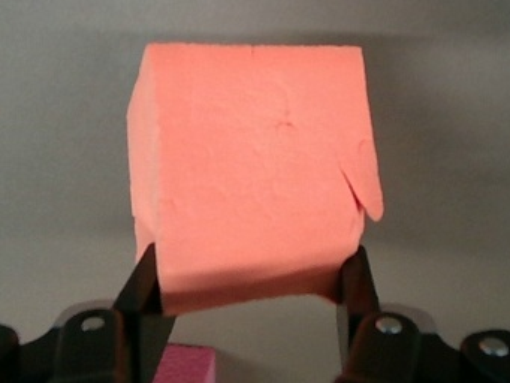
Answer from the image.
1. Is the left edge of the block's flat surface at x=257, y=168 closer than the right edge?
Yes
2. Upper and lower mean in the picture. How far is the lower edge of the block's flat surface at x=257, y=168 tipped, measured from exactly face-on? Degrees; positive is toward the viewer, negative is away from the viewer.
5
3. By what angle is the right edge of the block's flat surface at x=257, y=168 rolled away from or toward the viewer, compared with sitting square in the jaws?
17 degrees away from the viewer
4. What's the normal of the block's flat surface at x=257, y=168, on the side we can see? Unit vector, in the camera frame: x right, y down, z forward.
[0.22, -0.05, -0.97]
